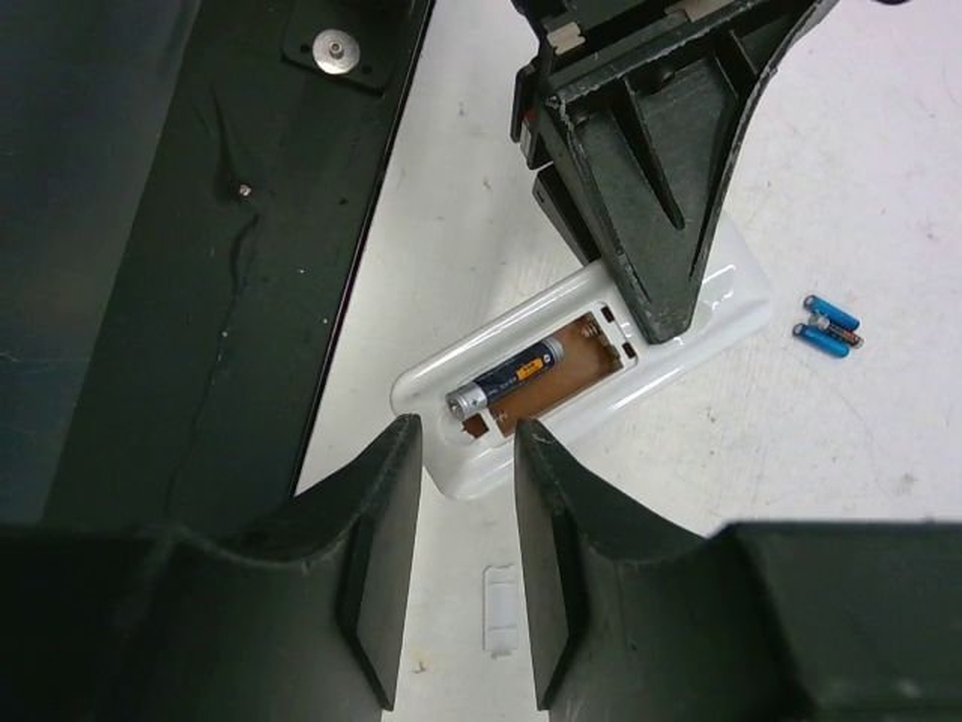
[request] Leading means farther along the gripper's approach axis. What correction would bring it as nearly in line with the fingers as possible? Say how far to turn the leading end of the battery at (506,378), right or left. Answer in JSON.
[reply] {"turn": "left", "degrees": 57}
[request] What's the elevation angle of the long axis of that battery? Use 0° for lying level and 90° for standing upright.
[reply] 4°
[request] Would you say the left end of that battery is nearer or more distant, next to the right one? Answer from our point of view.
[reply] nearer
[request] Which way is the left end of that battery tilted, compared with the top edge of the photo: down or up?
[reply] down
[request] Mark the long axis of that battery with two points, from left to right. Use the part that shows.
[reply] (451,412) and (561,343)
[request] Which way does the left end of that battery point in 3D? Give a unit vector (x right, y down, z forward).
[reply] (-0.83, 0.50, -0.24)
